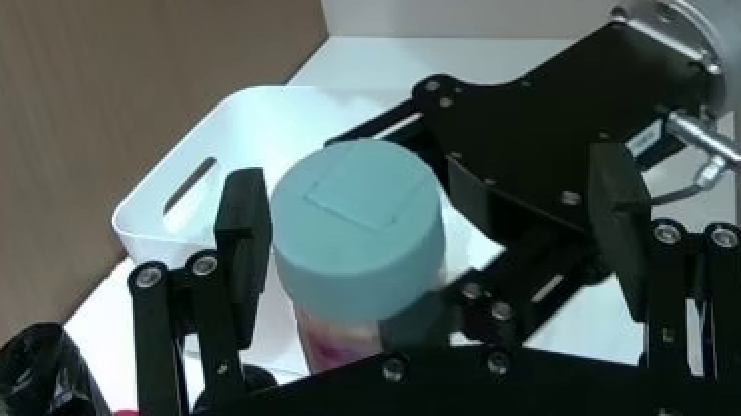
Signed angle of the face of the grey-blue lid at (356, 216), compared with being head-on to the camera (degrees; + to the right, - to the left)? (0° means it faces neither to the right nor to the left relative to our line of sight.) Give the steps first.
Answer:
Normal (right, down, forward): [-0.14, -0.68, -0.72]
Result: -12
